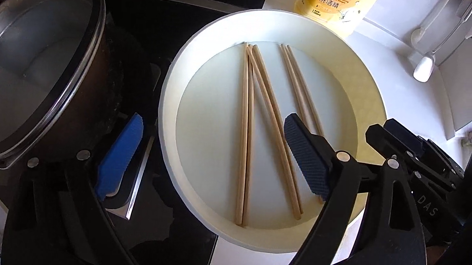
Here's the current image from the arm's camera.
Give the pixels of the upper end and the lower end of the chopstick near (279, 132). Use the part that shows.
(252, 46) and (298, 219)

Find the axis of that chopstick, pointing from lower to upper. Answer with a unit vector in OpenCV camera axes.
(-0.21, -0.96, 0.17)

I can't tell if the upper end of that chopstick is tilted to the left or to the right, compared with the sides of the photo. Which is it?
Left.

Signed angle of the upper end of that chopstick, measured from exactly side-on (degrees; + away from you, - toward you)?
8

